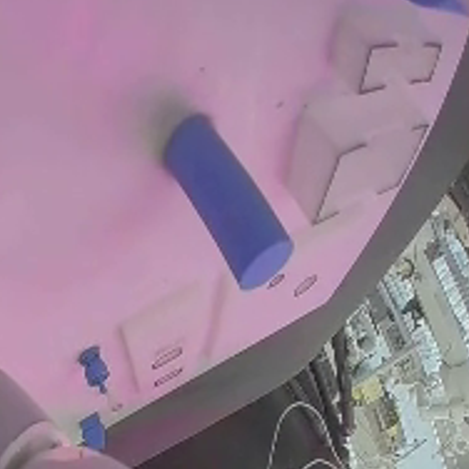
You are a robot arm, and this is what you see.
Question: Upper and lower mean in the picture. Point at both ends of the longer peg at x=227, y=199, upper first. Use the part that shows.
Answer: x=175, y=125 and x=272, y=279

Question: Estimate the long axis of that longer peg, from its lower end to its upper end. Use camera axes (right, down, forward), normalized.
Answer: (-0.53, -0.76, 0.38)

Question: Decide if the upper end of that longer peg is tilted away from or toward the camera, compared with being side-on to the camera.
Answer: away

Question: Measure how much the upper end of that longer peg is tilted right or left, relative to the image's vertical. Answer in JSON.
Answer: {"direction": "left", "degrees": 32}

